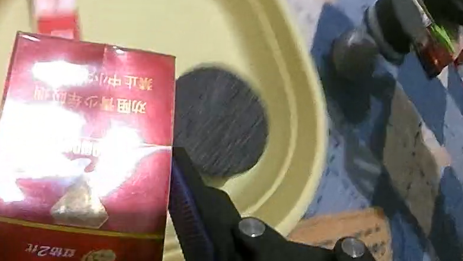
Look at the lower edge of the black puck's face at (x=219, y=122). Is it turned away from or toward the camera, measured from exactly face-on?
Toward the camera.
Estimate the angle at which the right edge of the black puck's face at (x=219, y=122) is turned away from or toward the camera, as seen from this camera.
29 degrees away from the camera.
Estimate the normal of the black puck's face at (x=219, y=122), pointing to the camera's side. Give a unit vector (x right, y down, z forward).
(0.49, -0.24, -0.84)
